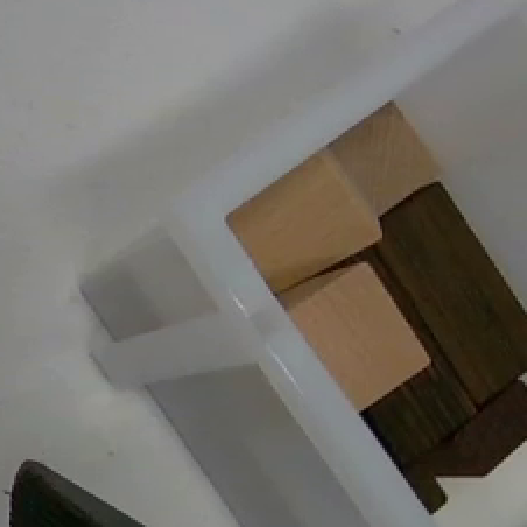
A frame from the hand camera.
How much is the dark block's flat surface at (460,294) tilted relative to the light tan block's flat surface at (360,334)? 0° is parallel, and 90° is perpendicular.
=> 3 degrees
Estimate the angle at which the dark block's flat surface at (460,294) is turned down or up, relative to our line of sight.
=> 14 degrees up
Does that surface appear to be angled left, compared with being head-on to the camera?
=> no
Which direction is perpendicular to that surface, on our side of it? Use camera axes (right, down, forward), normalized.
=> x=0.56, y=-0.21, z=-0.80
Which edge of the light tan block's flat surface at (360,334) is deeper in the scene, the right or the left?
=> the right edge
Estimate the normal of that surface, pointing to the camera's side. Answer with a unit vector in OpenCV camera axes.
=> x=0.60, y=-0.23, z=-0.76
